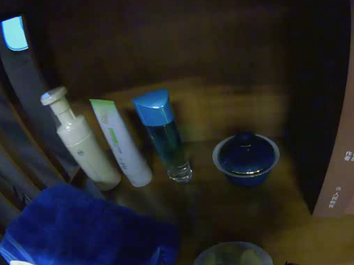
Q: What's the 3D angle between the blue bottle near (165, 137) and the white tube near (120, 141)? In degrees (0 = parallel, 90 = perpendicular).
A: 8 degrees
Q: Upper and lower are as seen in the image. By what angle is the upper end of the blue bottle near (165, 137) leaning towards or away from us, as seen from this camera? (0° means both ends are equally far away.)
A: 39 degrees towards us
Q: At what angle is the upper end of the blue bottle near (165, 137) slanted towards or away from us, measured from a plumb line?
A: 3 degrees towards us
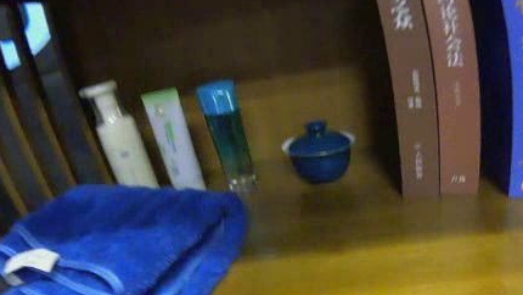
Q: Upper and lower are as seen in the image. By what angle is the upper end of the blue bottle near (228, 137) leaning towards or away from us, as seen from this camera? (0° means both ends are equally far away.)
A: 19 degrees towards us
